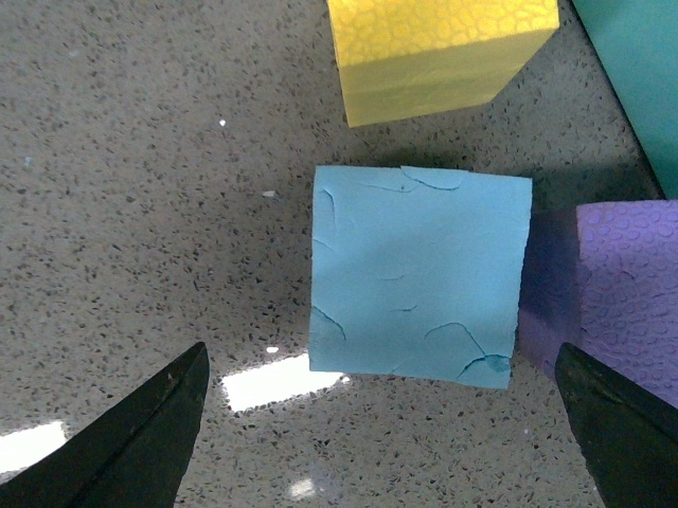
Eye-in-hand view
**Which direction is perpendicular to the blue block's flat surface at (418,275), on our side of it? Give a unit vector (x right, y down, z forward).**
(-0.05, 0.04, -1.00)

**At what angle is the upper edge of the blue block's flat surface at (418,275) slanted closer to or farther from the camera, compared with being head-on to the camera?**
closer by 5°

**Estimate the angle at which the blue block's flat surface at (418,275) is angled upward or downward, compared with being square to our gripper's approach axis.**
up by 27°

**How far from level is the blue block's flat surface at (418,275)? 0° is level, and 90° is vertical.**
0°

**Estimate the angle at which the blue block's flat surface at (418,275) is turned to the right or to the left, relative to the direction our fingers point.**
left by 3°

